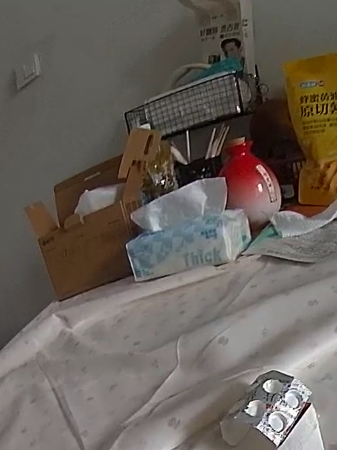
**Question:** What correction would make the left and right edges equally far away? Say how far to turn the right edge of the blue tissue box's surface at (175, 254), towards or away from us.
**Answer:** Turn it 27° away from us.

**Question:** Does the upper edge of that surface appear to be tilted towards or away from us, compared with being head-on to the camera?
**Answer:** Towards.

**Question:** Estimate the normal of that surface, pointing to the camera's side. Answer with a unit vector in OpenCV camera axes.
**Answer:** x=-0.46, y=0.18, z=-0.87

